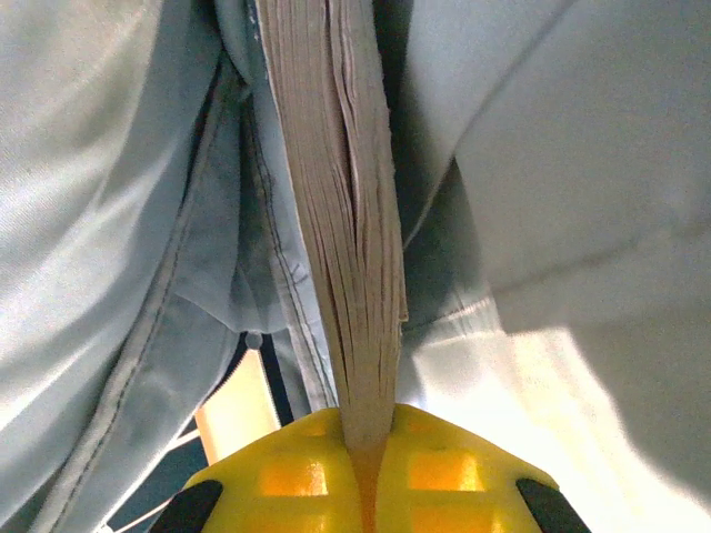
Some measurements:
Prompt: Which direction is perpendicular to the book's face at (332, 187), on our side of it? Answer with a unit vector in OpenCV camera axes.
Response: (0.05, -0.01, -1.00)

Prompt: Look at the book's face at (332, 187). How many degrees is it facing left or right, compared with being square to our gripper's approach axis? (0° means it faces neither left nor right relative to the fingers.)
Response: Right by 4 deg

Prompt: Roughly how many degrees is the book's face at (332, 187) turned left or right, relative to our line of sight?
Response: 0 deg

